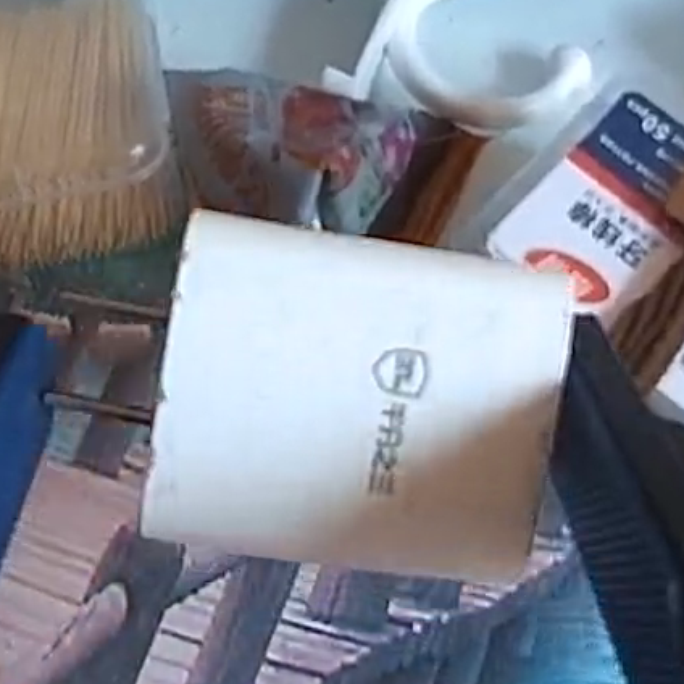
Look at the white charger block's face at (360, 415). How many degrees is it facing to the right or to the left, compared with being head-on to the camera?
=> 2 deg to the right.
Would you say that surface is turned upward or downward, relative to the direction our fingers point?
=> Upward.
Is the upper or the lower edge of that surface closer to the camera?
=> The upper edge.
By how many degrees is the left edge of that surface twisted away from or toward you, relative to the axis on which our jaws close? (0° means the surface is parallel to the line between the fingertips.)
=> 2 deg away from me.
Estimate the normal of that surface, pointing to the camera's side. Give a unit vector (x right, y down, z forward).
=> (0.02, 0.11, -0.99)
